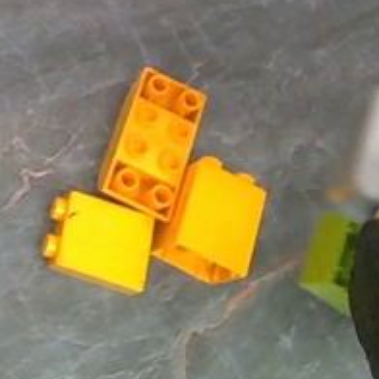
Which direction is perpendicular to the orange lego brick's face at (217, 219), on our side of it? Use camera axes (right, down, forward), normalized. (0.39, -0.20, -0.90)
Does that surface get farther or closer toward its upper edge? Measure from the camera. farther
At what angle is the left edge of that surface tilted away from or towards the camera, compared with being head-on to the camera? 25 degrees towards the camera
